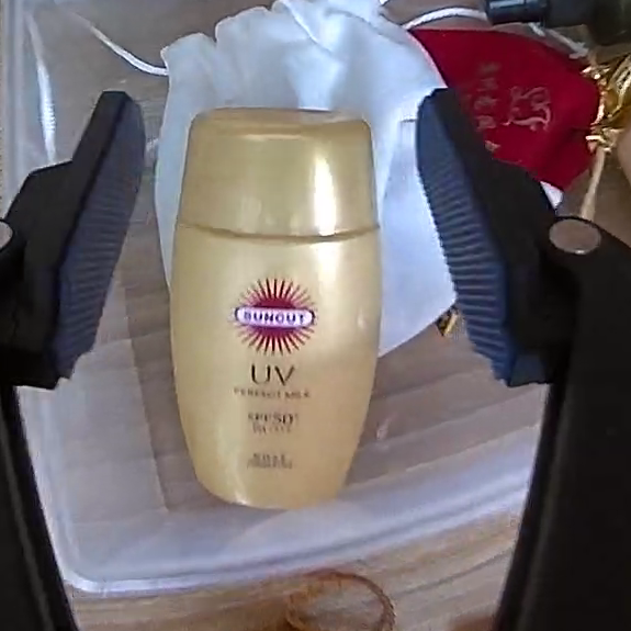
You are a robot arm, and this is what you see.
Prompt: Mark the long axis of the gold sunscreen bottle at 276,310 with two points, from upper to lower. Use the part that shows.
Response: 281,109 and 272,507

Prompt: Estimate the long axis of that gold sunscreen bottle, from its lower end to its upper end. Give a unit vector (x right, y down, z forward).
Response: x=0.03, y=-0.91, z=-0.42

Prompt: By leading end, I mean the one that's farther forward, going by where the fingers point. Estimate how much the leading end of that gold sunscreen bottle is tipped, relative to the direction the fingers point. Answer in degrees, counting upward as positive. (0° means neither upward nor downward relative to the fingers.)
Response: 68

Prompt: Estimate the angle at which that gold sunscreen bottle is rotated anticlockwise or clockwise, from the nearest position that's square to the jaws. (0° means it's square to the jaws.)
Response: Clockwise by 1°

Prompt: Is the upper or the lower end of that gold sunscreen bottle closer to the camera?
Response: Upper

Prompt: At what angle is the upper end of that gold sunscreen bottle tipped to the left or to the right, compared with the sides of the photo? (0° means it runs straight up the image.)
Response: Right by 1°

